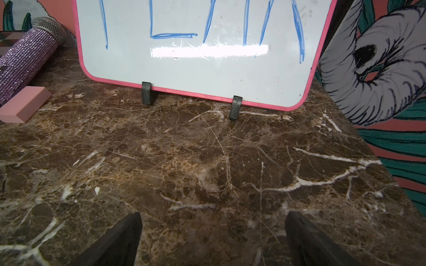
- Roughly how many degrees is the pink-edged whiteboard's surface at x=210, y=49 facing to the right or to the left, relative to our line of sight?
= To the left by 7°.
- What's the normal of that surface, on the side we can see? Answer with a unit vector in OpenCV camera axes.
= [-0.10, 0.33, -0.94]
